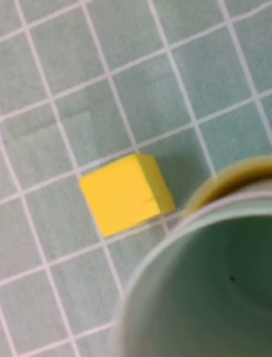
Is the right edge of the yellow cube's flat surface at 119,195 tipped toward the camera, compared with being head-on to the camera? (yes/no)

yes

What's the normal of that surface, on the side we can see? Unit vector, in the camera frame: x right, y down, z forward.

[-0.32, -0.01, -0.95]

